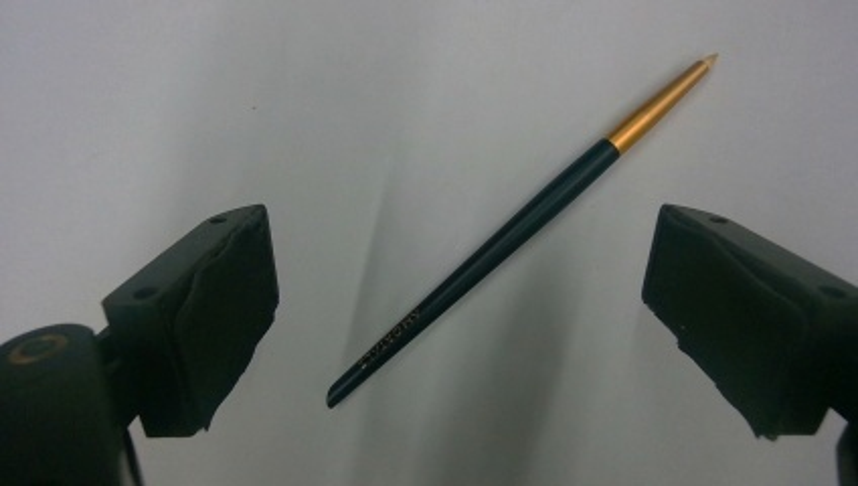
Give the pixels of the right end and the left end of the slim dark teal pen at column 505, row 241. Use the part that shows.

column 713, row 56 and column 324, row 401

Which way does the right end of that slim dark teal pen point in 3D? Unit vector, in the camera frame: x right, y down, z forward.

x=0.74, y=-0.67, z=-0.06

